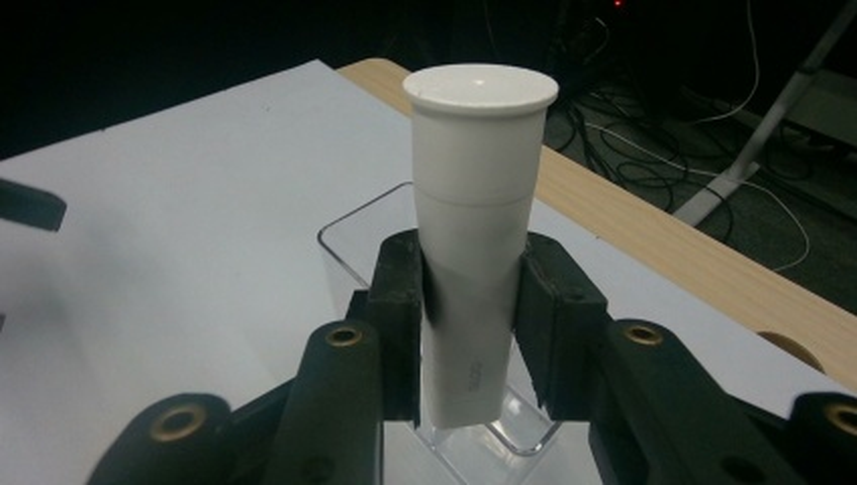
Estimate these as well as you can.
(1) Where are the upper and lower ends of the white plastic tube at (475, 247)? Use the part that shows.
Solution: (481, 65) and (468, 430)
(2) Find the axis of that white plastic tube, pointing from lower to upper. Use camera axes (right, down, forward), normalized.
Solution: (-0.03, -0.84, -0.53)
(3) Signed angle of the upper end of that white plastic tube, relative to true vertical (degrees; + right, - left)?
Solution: -6
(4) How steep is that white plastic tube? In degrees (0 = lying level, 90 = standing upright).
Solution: 75 deg.
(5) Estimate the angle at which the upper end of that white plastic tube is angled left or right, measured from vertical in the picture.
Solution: 2 deg right.
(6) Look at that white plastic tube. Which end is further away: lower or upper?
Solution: Lower.
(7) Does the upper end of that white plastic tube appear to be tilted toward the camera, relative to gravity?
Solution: No.
